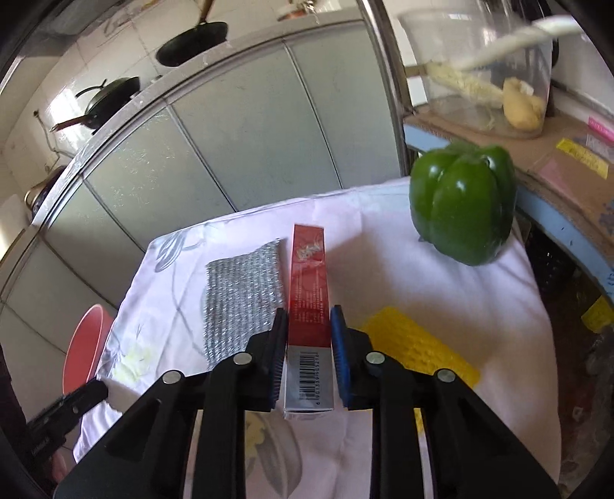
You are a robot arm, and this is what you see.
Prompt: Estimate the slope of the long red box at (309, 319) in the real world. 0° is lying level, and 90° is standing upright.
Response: 8 degrees

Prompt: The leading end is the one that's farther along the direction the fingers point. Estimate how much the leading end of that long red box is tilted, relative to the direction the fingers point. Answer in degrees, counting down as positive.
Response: -27

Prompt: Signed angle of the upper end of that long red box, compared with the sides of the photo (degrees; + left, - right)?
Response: 0

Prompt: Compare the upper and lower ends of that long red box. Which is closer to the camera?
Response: Lower

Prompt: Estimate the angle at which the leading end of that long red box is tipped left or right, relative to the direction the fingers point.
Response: 1 degree right

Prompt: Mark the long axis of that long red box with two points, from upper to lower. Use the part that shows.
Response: (309, 224) and (308, 413)

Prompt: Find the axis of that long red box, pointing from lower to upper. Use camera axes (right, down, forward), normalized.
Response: x=0.01, y=-0.65, z=0.76

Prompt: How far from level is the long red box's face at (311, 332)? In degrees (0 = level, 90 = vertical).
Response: 31 degrees

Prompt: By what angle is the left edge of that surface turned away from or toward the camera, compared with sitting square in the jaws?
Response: 10 degrees toward

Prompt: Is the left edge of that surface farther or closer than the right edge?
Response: Closer

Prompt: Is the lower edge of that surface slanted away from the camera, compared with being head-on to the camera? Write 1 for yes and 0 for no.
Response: 0

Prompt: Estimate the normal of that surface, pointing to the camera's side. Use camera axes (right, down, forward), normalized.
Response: x=0.18, y=-0.74, z=-0.65

